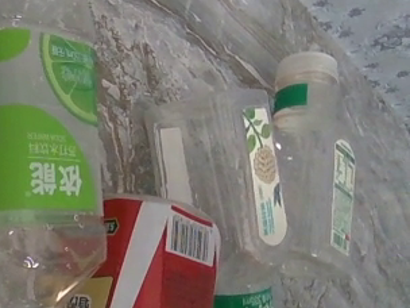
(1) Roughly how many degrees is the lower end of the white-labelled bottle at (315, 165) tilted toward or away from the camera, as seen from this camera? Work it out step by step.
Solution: Ends: lower (325, 278); upper (304, 52)
Axis, upper to lower (right, down, forward): (0.01, 0.87, -0.49)
Result: toward by 28 degrees
